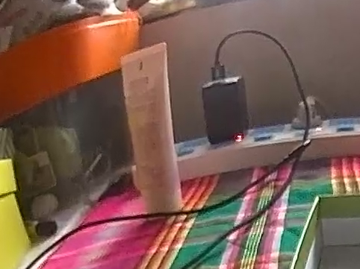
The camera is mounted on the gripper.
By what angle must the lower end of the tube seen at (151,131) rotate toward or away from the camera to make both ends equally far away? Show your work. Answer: Ends: lower (165,215); upper (143,47)
Axis, upper to lower (right, down, forward): [0.20, 0.98, 0.09]
Result: turn it toward the camera by 4 degrees
